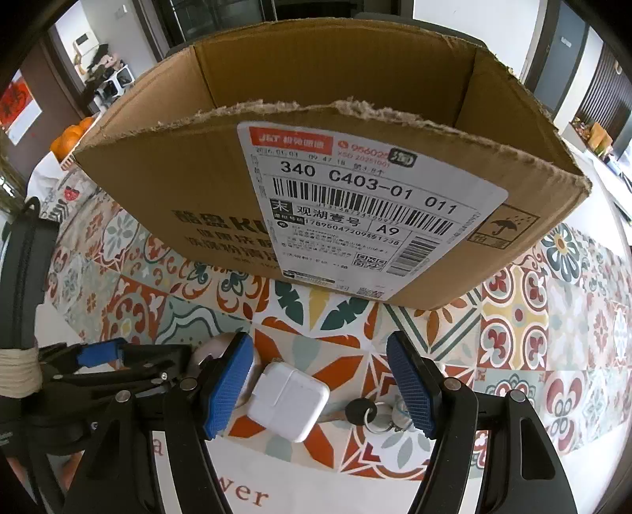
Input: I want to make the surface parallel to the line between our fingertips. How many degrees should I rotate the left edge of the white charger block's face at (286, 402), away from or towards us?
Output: Turn it 3° towards us.
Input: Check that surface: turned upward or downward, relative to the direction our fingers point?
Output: Up.
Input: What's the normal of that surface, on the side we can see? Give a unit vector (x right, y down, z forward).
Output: x=-0.06, y=-0.39, z=-0.92
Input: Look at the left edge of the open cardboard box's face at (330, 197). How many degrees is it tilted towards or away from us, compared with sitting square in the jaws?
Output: 13° away.
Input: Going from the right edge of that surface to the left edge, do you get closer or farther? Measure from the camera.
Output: Farther.
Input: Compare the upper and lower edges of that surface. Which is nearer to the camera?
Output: Upper.
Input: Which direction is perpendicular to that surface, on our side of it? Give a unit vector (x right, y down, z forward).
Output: x=-0.24, y=0.89, z=-0.39
